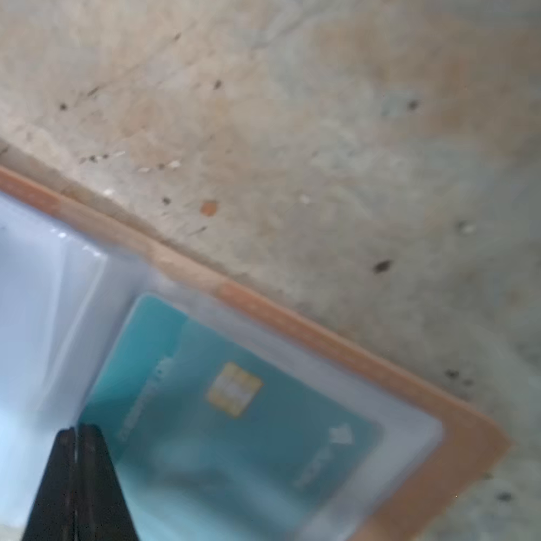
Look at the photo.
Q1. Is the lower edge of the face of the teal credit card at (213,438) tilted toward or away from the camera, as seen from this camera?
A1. Away.

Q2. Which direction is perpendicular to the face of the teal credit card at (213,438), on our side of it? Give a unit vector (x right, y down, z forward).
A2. [0.18, 0.24, -0.95]

